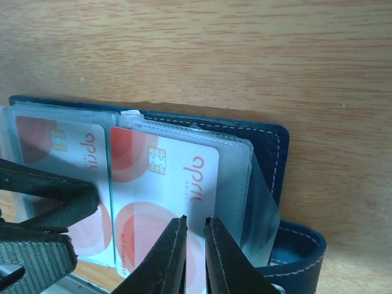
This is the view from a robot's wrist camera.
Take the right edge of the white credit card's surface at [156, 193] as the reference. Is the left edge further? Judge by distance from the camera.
yep
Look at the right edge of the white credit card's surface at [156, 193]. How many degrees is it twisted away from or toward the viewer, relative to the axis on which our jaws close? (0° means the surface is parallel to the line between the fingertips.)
toward by 26°
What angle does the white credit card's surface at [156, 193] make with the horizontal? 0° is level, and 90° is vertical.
4°
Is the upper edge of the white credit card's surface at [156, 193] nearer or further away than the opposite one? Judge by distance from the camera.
nearer
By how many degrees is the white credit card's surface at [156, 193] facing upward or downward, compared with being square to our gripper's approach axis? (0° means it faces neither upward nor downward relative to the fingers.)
up by 10°
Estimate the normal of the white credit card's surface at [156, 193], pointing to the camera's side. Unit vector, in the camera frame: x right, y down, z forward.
(-0.45, 0.24, -0.86)
